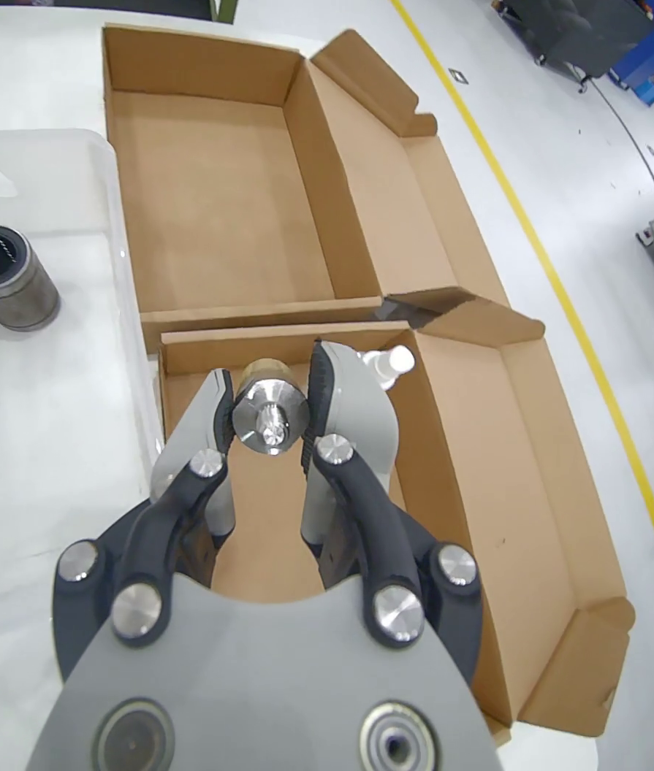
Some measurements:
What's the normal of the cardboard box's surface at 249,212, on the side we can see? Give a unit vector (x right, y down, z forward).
(0.42, -0.24, -0.88)
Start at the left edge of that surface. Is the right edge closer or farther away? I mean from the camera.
farther away
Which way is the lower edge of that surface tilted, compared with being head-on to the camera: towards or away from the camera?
towards the camera
